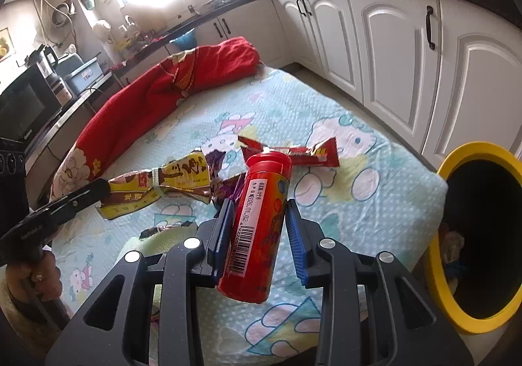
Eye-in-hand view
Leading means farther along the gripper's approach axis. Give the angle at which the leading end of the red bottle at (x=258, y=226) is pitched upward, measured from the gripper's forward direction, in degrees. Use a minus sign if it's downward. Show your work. Ends: upper (x=274, y=151); lower (x=240, y=301)
Axis, lower to upper (right, down, forward): [0.20, -0.90, 0.40]
Fingers: [-0.01, -0.38, 0.92]
Result: 44
